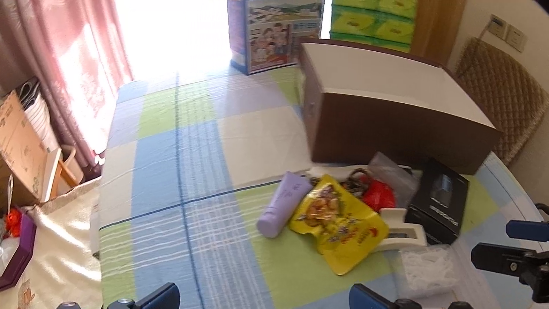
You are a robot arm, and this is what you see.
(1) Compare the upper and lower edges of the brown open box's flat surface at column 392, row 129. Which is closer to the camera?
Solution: upper
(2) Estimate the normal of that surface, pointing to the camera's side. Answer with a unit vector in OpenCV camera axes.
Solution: (0.03, 0.68, -0.73)
